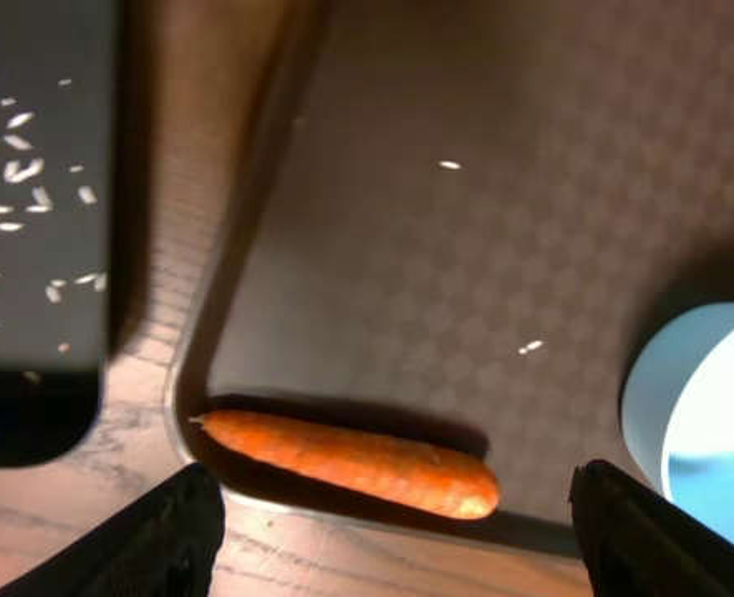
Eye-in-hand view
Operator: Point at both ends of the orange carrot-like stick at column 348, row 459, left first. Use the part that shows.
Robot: column 197, row 421 and column 498, row 496
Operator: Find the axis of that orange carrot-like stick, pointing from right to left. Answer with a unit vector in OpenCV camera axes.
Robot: (-0.95, -0.29, -0.14)
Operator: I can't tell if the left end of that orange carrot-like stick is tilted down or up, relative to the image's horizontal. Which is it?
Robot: Up.
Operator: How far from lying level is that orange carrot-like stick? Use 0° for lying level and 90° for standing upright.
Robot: 8°.
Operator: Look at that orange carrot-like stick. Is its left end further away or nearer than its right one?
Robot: Nearer.
